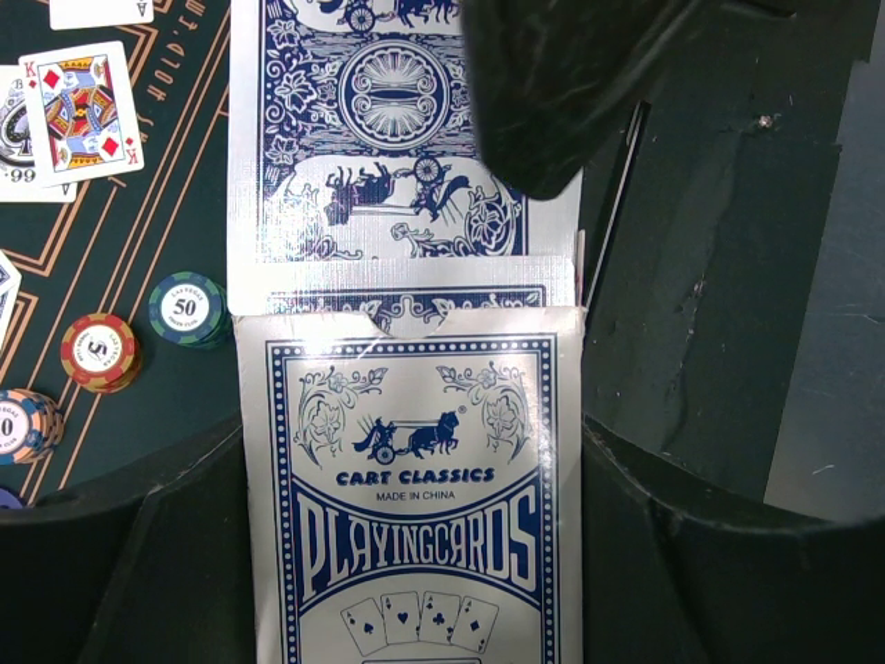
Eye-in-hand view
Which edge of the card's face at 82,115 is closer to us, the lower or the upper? The lower edge
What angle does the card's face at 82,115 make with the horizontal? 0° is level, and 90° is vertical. 0 degrees
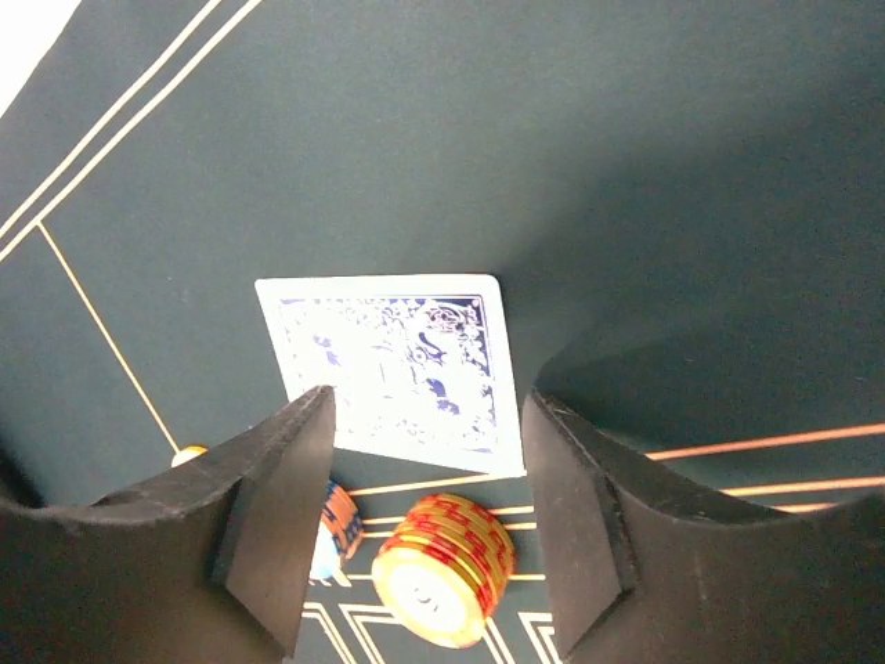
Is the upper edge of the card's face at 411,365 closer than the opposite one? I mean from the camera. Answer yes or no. Yes
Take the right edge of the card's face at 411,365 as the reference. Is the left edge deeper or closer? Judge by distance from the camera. Deeper
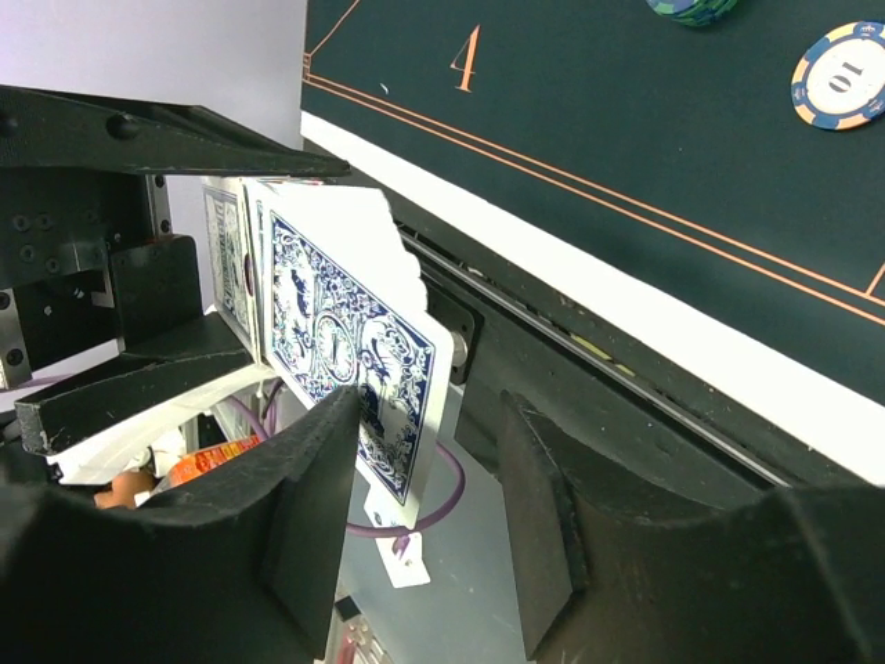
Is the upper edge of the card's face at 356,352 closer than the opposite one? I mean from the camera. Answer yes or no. Yes
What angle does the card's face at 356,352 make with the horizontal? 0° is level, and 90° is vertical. 5 degrees
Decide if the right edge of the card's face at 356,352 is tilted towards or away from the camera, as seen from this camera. Towards the camera
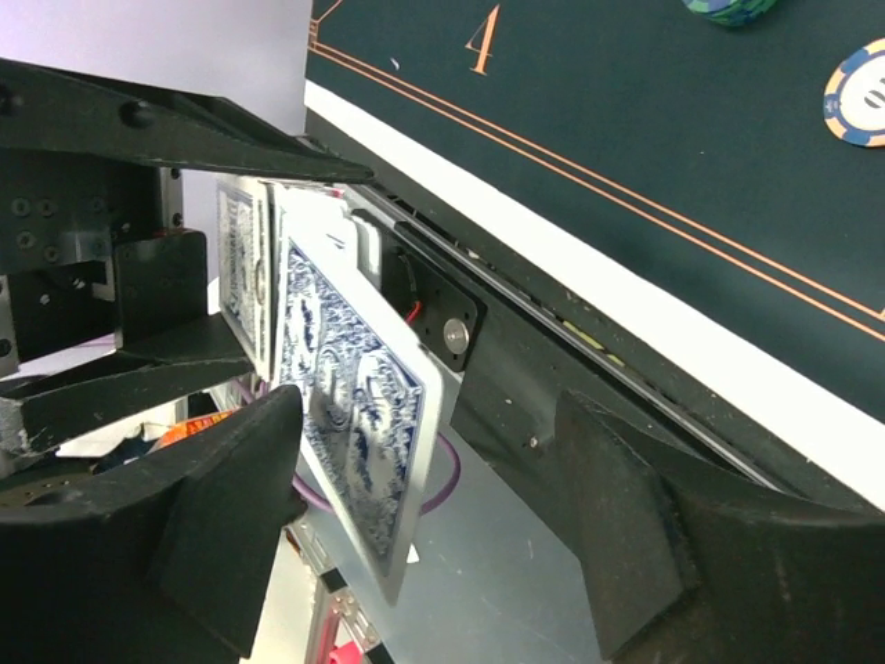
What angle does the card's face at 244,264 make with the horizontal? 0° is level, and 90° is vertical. 8 degrees
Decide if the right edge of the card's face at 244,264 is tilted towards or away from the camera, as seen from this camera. Towards the camera
